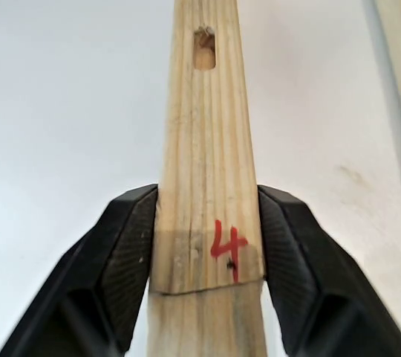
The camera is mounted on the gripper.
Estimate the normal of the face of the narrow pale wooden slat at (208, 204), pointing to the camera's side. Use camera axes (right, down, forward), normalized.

(-0.06, -0.37, -0.93)

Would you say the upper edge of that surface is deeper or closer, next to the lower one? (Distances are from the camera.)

Deeper

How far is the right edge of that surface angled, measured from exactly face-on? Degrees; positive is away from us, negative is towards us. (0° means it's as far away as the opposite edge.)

-1

